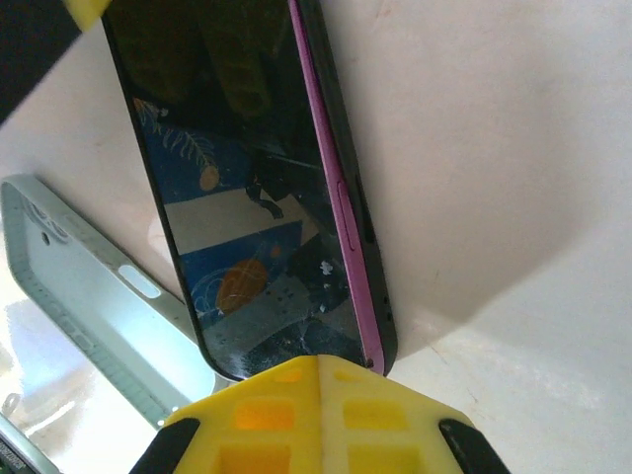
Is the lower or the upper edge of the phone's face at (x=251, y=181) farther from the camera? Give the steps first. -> Normal (right, down, forward): x=-0.45, y=0.28, z=-0.85
Result: Lower.
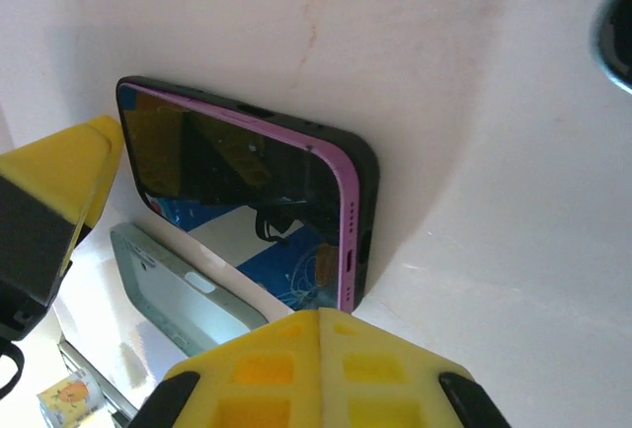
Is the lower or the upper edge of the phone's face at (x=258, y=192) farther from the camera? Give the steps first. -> Normal (right, down, forward): x=-0.64, y=0.42, z=-0.64
Result: Lower.
